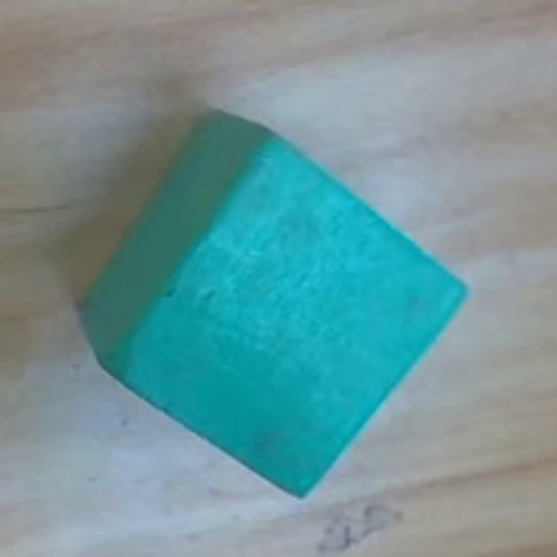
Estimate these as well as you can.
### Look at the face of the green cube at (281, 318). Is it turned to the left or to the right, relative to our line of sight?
right

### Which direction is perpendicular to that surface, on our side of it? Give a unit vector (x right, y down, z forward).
(0.25, 0.19, -0.95)

